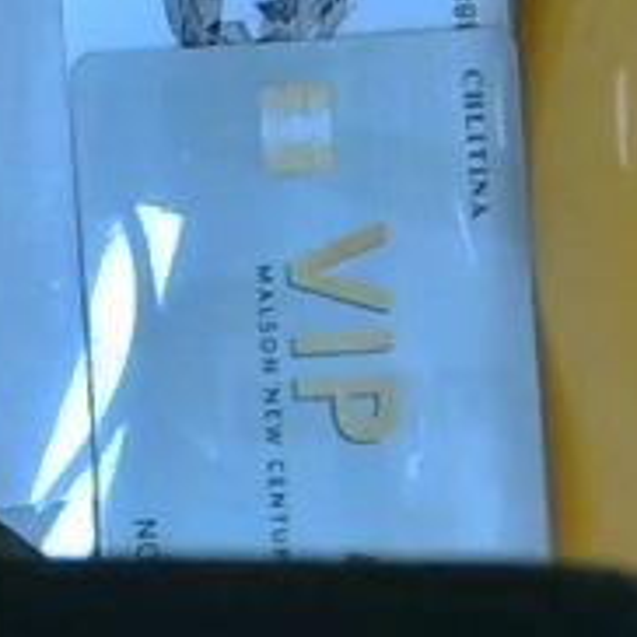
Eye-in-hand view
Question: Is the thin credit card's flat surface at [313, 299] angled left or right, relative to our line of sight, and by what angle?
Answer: 13° right.

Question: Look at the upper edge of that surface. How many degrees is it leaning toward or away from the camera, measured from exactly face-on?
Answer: 5° toward.

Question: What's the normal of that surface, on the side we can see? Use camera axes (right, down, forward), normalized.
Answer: [0.24, 0.09, -0.97]

